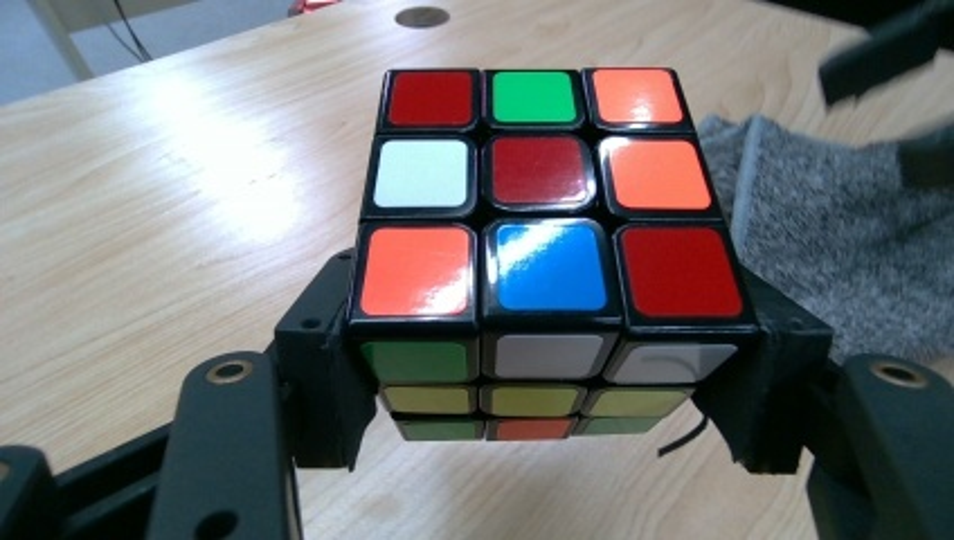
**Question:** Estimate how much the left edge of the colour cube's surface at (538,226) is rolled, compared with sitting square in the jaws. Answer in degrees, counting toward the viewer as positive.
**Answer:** 0

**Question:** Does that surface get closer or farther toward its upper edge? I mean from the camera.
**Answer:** Farther

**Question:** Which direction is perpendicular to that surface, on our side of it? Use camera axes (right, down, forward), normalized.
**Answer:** x=0.01, y=-0.47, z=-0.88

